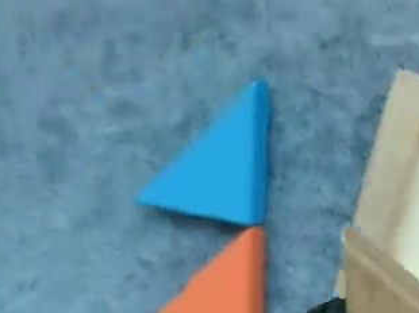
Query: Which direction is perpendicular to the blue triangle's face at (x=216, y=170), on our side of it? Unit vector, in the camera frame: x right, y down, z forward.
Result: x=-0.55, y=0.06, z=-0.84
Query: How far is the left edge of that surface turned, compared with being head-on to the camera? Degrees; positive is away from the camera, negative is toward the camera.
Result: 33
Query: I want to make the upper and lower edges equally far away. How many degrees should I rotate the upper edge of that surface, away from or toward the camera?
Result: Turn it 5° away from the camera
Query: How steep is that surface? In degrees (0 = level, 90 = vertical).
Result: 1°
